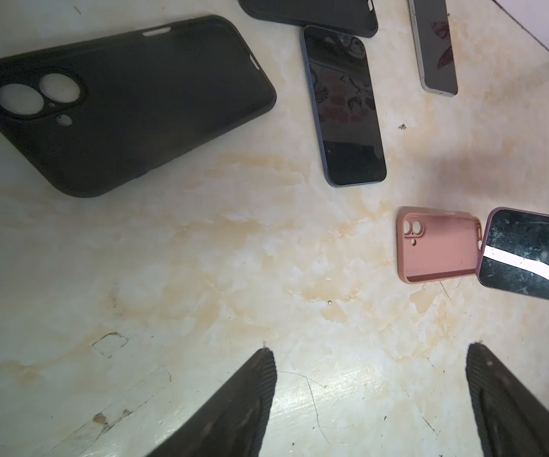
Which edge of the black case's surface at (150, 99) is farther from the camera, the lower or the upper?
Upper.
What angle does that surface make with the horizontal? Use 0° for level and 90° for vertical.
1°.
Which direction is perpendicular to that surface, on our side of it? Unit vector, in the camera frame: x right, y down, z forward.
[0.23, -0.08, -0.97]
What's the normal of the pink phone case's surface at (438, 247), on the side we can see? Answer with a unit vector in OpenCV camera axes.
[0.23, -0.09, -0.97]
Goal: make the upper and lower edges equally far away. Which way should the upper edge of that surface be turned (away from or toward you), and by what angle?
Turn it 4° toward me.
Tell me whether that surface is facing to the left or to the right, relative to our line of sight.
Right.
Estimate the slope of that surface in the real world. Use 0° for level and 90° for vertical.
0°.
